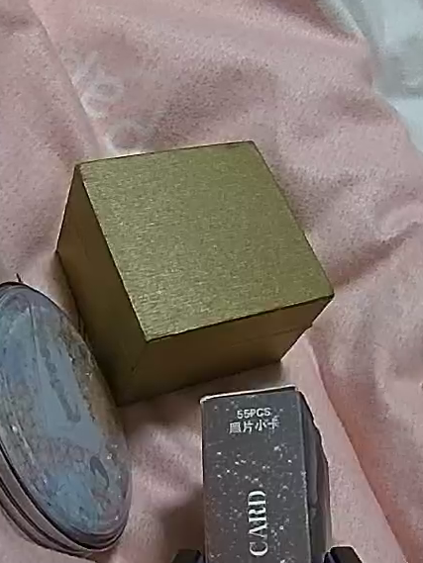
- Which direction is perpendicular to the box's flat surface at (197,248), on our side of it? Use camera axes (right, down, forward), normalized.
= x=0.28, y=-0.51, z=-0.81
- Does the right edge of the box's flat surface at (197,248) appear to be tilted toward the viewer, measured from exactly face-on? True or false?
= false
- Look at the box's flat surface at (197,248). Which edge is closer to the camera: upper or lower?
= lower
